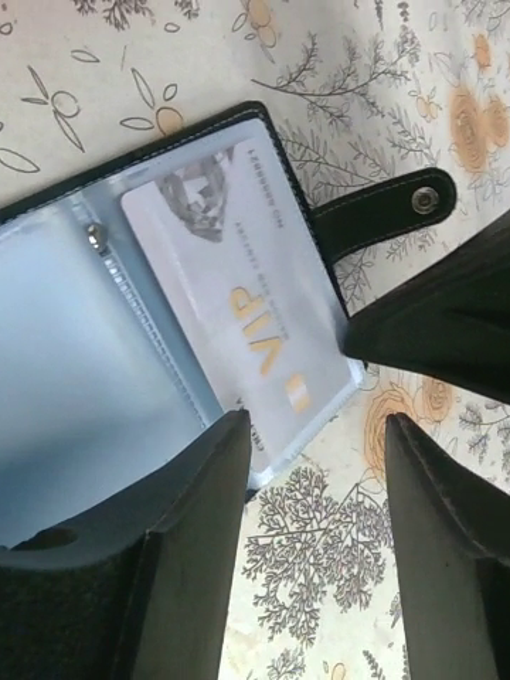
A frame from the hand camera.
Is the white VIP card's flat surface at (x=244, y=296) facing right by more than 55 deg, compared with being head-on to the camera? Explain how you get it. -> Normal (right, down, forward): x=0.66, y=-0.08, z=-0.75
Result: No.
